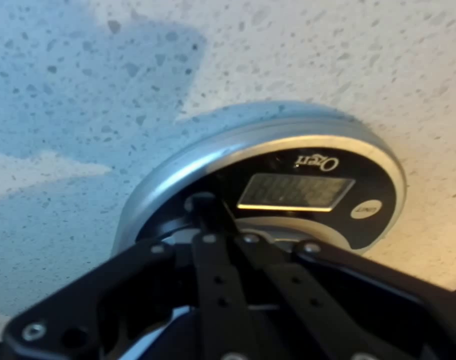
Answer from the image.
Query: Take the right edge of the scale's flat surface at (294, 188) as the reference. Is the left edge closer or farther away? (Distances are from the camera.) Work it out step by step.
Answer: Normal (right, down, forward): (0.27, 0.70, -0.66)
Result: Closer.
